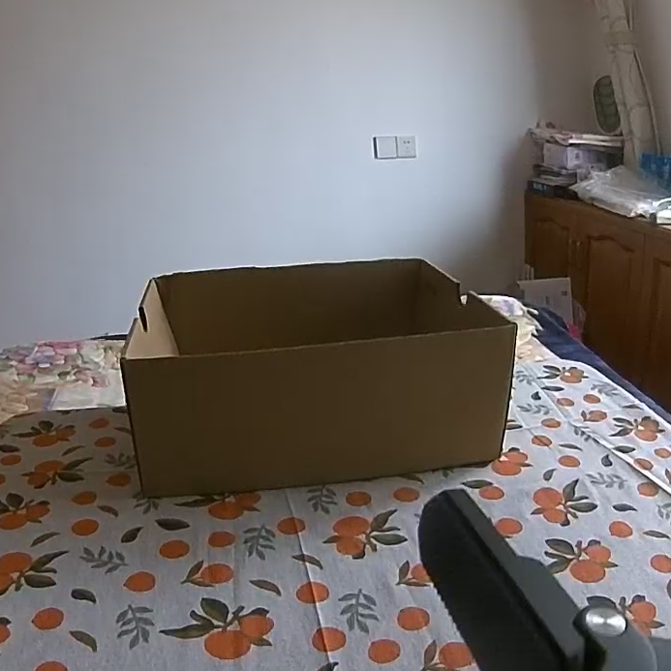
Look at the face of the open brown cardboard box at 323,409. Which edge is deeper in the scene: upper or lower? the lower edge
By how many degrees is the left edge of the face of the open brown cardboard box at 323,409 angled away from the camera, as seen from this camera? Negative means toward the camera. -13
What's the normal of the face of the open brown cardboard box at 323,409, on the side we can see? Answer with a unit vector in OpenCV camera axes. (0.21, 0.37, -0.90)
